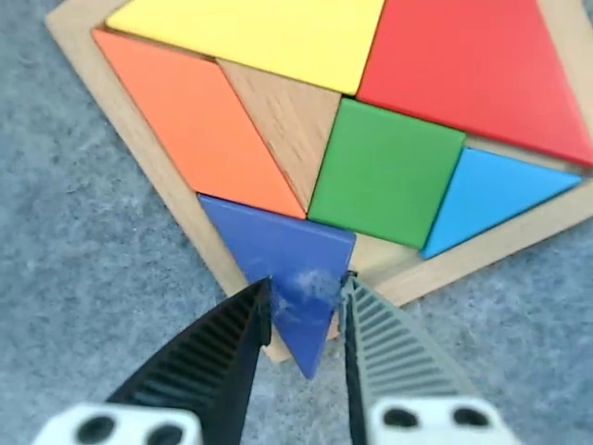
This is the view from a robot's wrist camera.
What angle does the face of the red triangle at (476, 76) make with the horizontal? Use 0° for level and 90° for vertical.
1°
